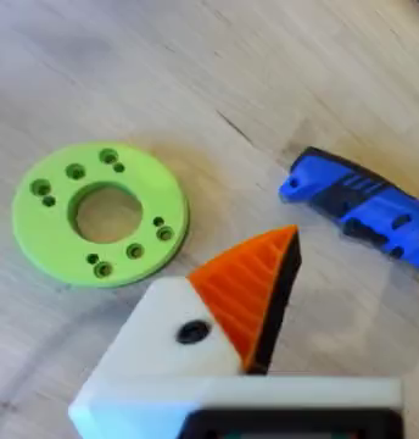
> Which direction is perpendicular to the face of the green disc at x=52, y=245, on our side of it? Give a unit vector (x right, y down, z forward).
[0.08, -0.15, -0.99]
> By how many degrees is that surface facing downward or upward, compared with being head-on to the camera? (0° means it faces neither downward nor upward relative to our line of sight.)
up by 6°
